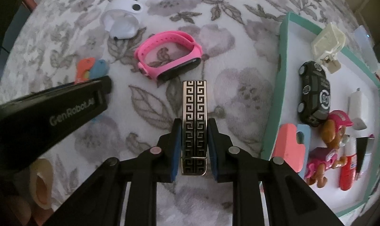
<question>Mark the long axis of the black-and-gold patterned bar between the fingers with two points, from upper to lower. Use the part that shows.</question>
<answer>[194, 80] and [194, 175]</answer>
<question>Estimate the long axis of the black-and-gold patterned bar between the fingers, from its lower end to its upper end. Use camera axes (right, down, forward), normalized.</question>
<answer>[0.01, -1.00, 0.06]</answer>
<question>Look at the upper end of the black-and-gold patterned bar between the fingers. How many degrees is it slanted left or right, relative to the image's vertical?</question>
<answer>0 degrees</answer>
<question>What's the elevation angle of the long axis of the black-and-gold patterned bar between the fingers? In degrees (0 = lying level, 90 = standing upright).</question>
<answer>4 degrees</answer>
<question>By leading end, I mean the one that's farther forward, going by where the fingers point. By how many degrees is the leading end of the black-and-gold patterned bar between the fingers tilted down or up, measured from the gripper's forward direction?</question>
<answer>up by 61 degrees</answer>
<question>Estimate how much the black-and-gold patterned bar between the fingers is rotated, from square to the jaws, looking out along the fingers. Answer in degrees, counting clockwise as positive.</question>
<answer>0</answer>
